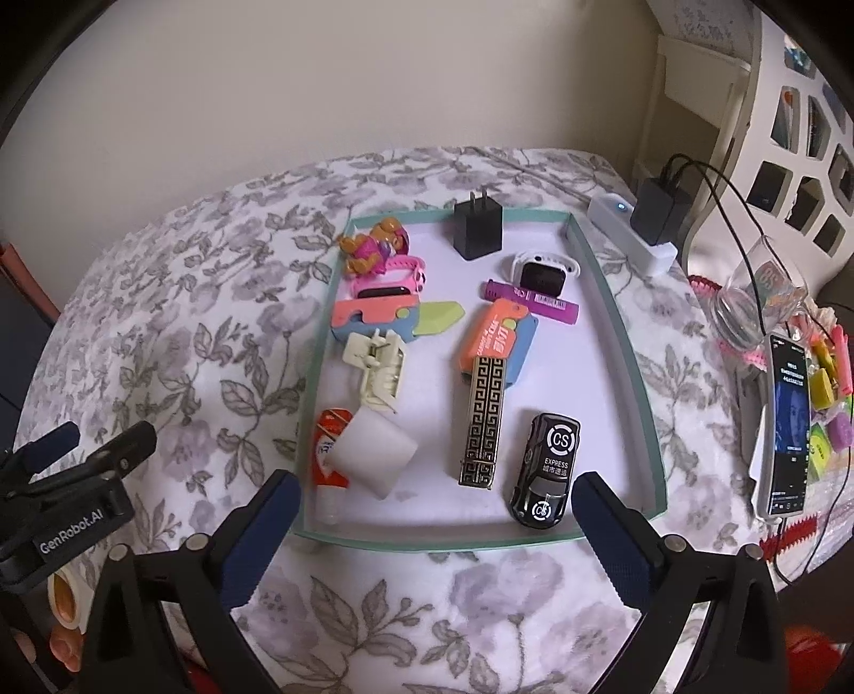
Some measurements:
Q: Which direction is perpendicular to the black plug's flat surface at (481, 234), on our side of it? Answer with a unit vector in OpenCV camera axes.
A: x=0.40, y=0.68, z=-0.61
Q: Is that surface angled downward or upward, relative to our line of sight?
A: downward
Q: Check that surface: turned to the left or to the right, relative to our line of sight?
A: to the right
